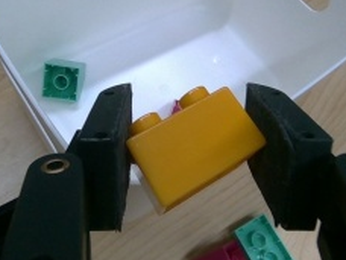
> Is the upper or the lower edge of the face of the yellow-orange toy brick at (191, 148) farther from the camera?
Upper
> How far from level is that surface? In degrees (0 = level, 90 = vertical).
8°
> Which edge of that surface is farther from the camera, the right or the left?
Right
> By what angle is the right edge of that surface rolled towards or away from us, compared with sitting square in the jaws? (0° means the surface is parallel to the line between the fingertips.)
Away by 4°
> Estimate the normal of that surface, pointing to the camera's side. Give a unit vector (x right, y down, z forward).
(0.12, -0.30, -0.95)
